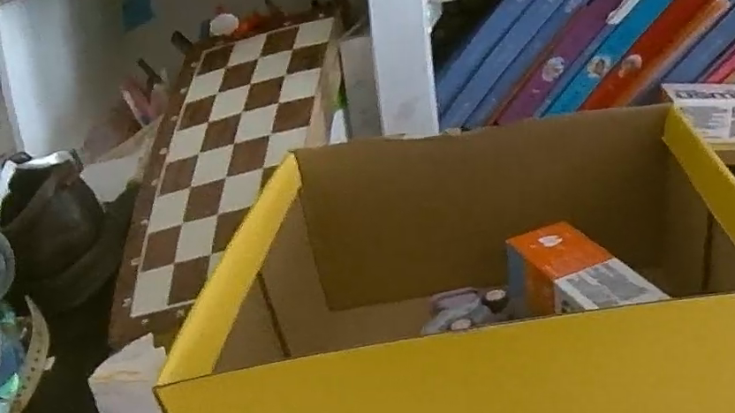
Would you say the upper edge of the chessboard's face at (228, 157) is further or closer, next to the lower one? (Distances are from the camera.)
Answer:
Further
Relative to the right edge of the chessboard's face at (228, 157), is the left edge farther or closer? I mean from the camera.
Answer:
Farther
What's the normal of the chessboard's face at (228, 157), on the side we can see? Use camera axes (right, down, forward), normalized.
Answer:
[-0.26, -0.57, -0.77]
